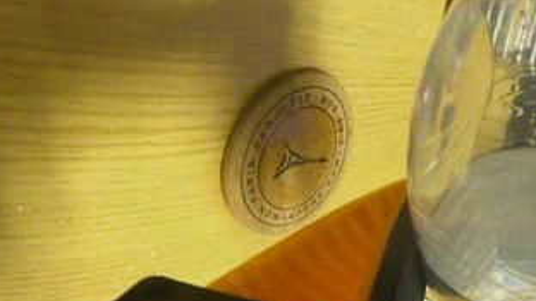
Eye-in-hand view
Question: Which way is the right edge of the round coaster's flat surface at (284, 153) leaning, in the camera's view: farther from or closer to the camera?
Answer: farther

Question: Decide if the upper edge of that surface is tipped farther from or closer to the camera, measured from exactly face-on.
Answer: closer

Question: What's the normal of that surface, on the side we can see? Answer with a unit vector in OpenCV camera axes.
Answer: [0.72, 0.34, -0.61]

